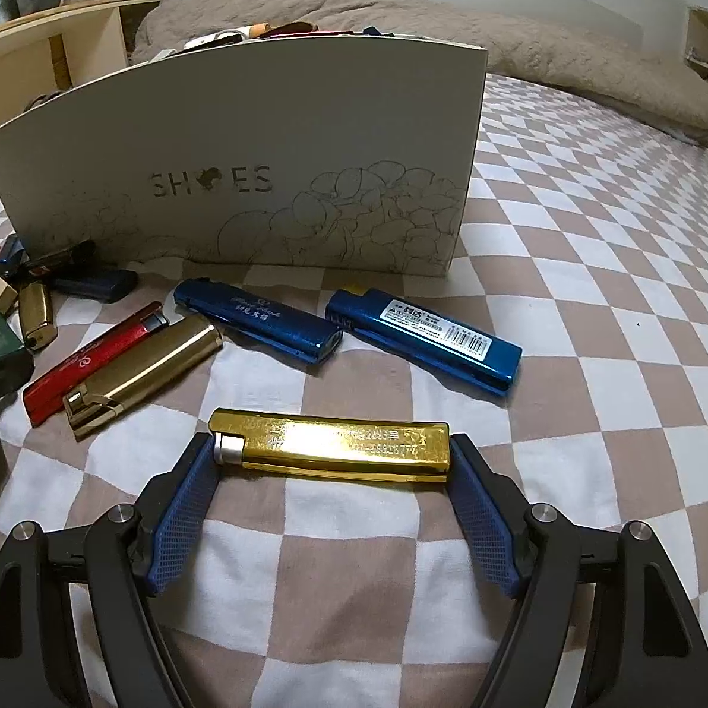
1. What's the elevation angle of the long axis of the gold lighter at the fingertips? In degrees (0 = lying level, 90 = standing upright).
0°
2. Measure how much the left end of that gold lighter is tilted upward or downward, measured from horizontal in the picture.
5° upward
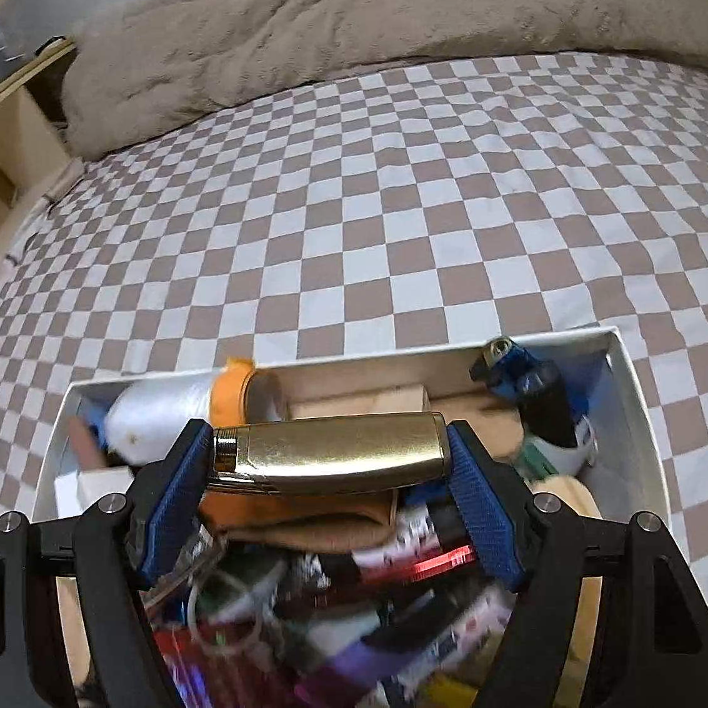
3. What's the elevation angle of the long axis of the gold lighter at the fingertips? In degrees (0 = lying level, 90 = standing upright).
15°
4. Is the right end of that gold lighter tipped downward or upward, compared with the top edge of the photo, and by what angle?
4° upward
